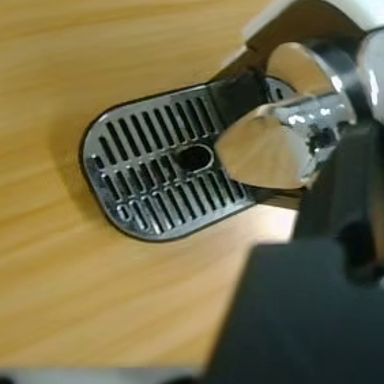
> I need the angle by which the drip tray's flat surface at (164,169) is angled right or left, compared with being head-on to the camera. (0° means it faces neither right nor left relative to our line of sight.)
right by 8 degrees
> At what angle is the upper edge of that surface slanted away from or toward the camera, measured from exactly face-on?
toward the camera by 1 degree
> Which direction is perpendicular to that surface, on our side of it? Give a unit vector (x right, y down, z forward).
(0.19, 0.06, -0.98)
